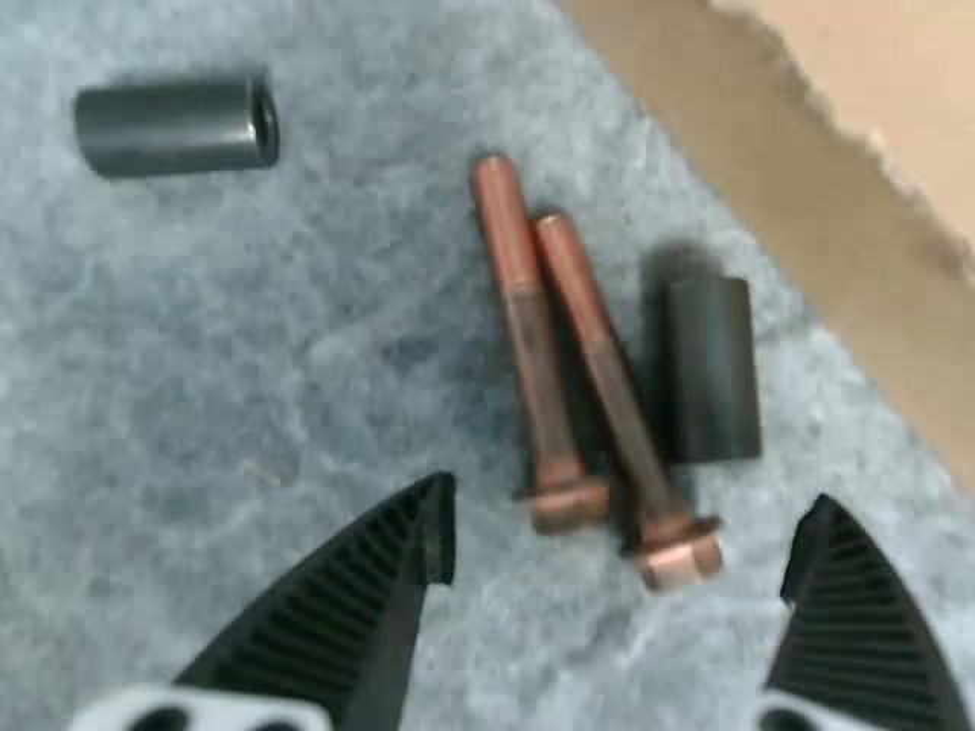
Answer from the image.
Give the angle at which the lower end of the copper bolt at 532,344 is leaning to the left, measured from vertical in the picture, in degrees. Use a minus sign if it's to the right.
-12
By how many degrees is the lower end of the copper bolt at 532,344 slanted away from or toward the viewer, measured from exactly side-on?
Toward by 11 deg
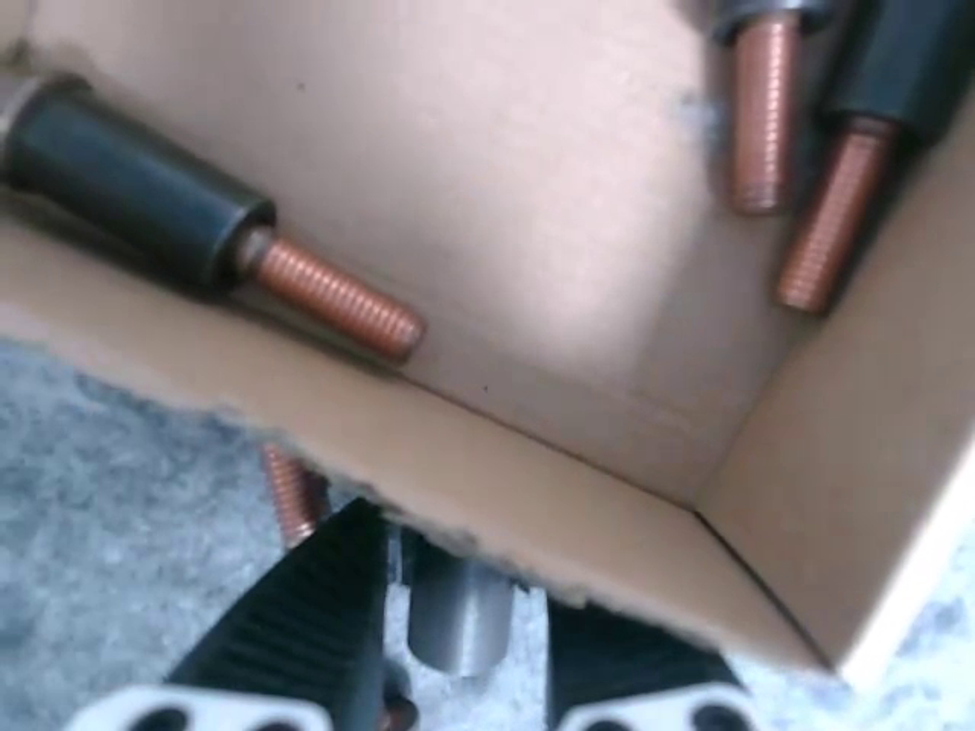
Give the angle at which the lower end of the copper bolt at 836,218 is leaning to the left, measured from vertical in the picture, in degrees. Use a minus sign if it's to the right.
23
